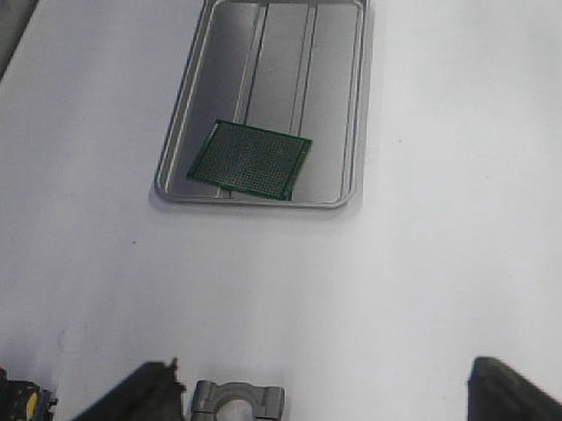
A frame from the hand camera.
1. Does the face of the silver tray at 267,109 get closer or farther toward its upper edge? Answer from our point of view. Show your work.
Normal (right, down, forward): [-0.09, -0.57, -0.81]
Result: farther
